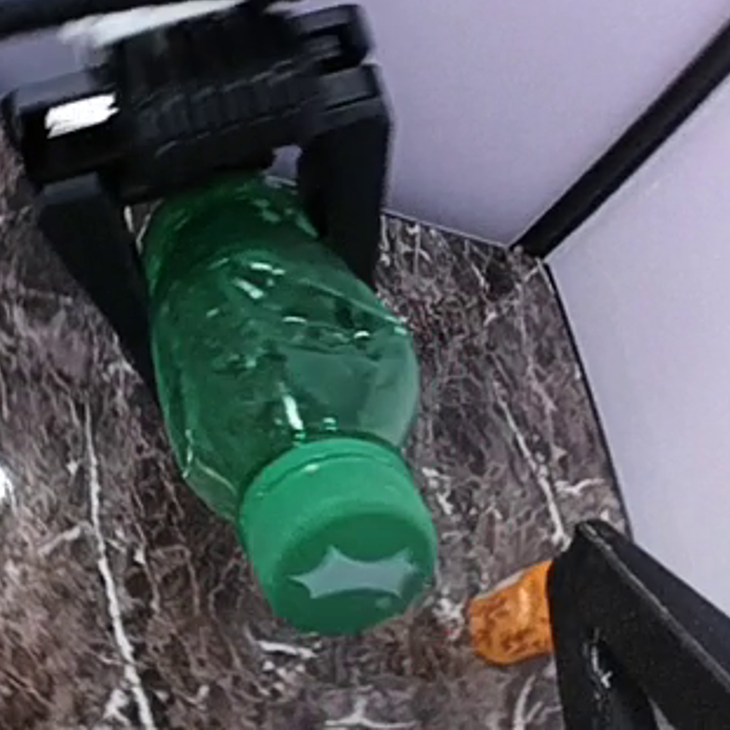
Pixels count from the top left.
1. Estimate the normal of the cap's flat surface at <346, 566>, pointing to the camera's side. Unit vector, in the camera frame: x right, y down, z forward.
(0.31, 0.39, -0.87)
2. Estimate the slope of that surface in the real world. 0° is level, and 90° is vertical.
54°
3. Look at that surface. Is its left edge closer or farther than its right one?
Closer
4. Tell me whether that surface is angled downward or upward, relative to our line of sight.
Down
